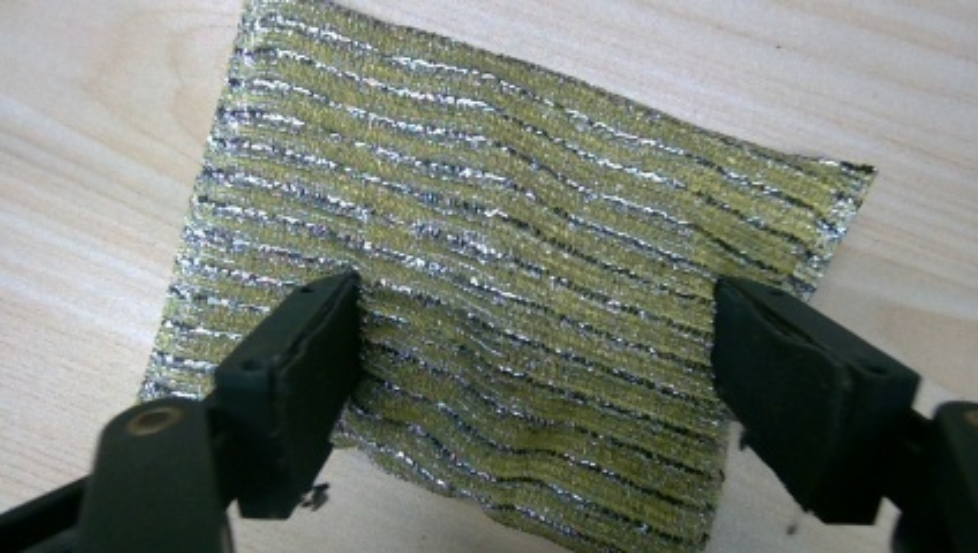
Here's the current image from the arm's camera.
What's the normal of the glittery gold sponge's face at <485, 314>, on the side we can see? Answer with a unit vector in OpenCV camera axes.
(-0.04, -0.03, -1.00)
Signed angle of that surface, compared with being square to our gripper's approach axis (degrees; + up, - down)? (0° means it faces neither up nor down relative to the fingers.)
20
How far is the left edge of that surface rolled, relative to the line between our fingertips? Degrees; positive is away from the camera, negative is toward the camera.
3
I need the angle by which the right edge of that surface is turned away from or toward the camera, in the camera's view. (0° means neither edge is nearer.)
3° toward the camera
